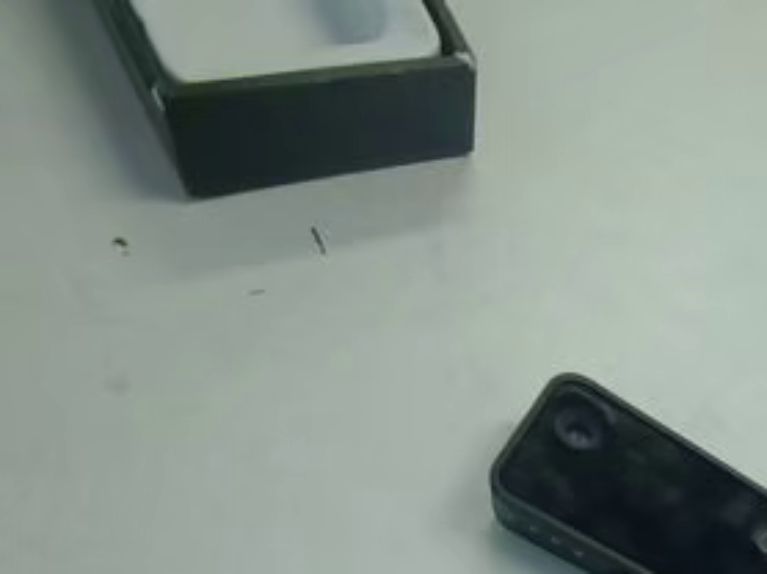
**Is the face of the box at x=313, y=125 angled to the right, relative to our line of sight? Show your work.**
Normal (right, down, forward): [0.35, 0.73, -0.58]
Result: yes

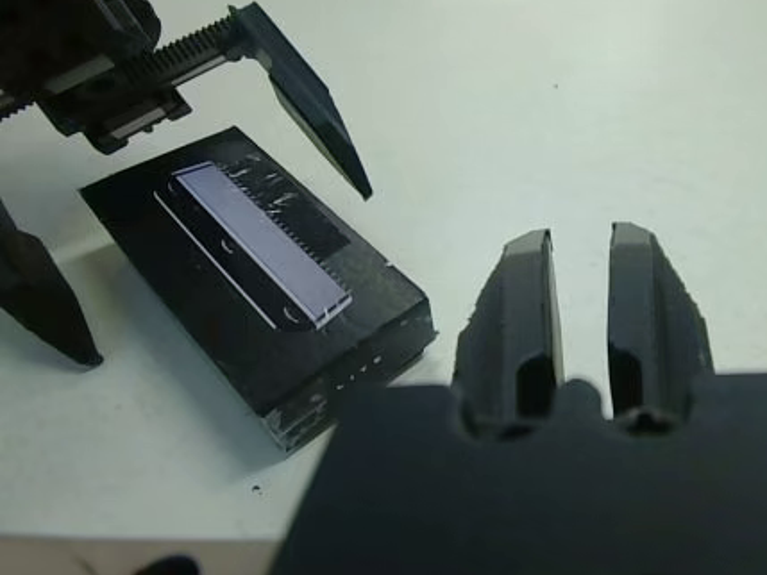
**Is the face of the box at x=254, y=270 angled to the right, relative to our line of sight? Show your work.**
Normal (right, down, forward): [-0.13, -0.63, -0.77]
Result: no

